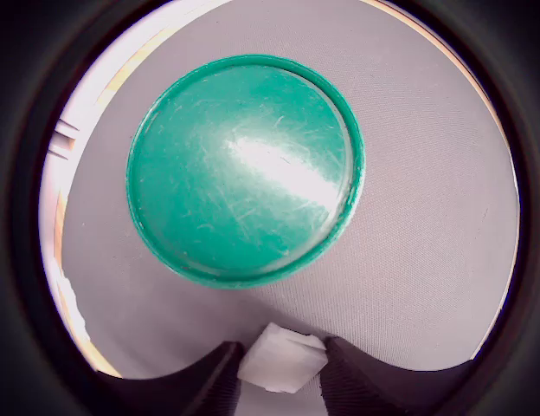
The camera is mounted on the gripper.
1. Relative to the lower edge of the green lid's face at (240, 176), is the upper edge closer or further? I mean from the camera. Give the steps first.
Normal (right, down, forward): [-0.02, -0.09, -1.00]
Result: Further
